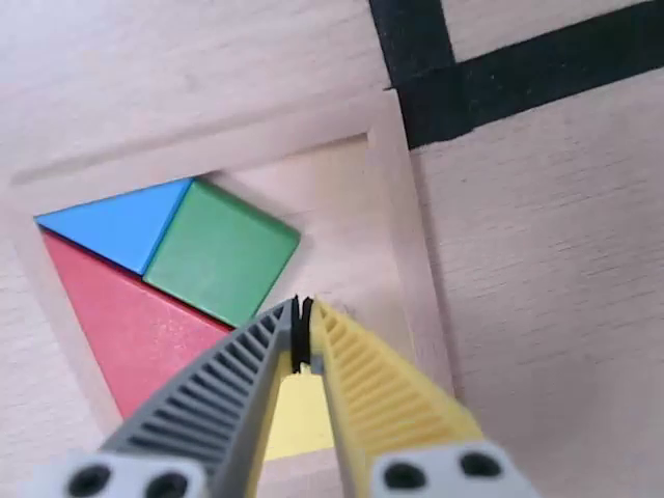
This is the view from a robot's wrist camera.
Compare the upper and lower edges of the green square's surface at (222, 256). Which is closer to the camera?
Upper.

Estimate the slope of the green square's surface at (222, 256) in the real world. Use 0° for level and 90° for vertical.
3 degrees.

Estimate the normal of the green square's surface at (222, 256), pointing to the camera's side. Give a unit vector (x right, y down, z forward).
[0.00, 0.30, -0.95]

